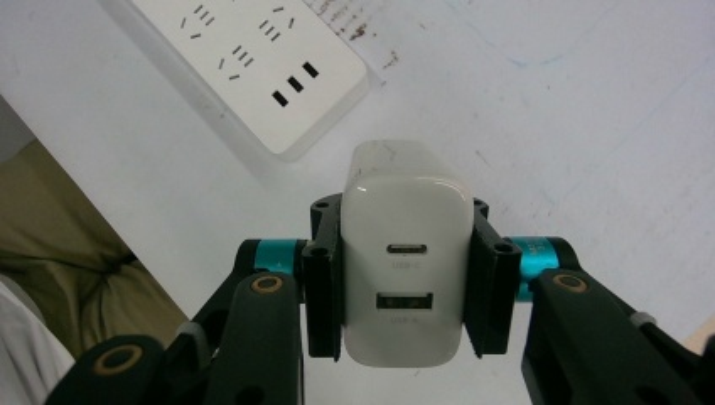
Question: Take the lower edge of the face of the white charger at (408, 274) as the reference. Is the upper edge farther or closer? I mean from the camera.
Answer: closer

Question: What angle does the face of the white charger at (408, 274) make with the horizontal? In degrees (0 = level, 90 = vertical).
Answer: 21 degrees

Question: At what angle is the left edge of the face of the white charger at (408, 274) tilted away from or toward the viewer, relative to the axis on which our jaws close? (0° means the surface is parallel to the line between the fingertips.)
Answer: 1 degree away

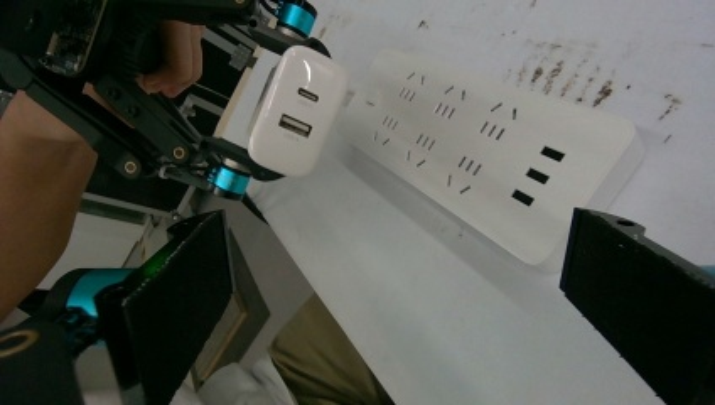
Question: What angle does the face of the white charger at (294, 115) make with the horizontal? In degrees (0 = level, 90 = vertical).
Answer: 59 degrees

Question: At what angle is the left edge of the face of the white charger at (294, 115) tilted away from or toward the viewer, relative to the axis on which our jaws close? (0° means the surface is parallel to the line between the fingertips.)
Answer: 8 degrees toward

